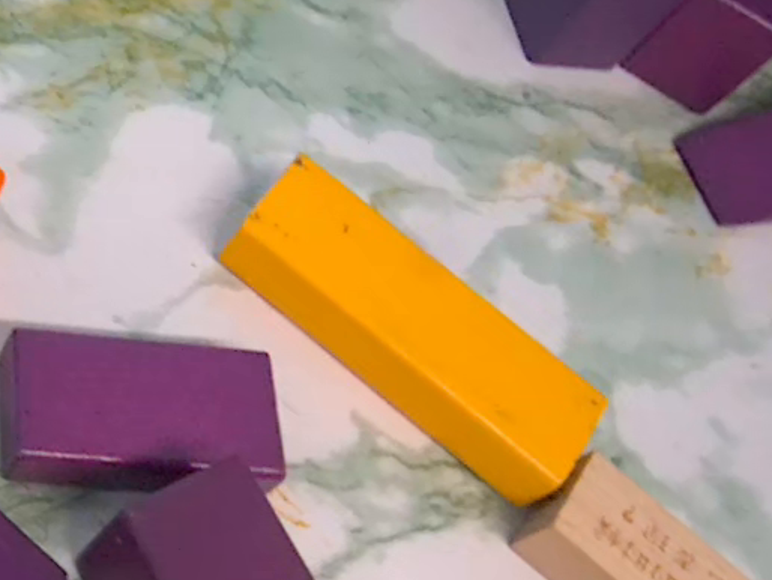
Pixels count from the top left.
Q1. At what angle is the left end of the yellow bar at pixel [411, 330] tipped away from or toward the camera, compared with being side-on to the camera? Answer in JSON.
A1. {"direction": "toward", "degrees": 8}

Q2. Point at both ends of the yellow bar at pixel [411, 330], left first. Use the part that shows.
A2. [261, 200] and [575, 472]

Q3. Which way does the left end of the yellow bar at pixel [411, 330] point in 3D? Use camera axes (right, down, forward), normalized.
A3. x=-0.74, y=-0.66, z=-0.10

